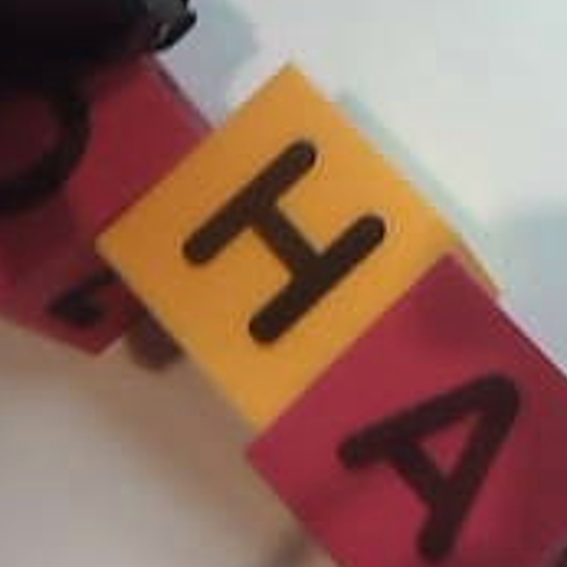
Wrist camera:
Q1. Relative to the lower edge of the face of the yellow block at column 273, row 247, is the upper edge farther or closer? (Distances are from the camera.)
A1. farther

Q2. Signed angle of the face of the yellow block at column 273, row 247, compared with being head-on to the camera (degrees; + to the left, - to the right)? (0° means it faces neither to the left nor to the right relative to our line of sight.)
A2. 16

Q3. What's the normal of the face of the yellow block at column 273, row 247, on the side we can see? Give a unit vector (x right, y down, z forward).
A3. [-0.26, -0.23, -0.94]

